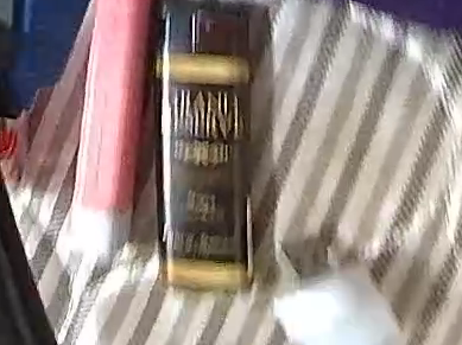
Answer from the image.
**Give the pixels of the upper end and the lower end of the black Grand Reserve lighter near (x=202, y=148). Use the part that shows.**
(x=207, y=4) and (x=200, y=290)

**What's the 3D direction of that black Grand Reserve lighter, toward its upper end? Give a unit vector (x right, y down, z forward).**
(0.03, -0.98, -0.19)

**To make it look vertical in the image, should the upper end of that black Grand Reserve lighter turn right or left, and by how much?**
turn it 1° left

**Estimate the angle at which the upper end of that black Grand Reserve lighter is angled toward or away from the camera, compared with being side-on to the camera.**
10° toward

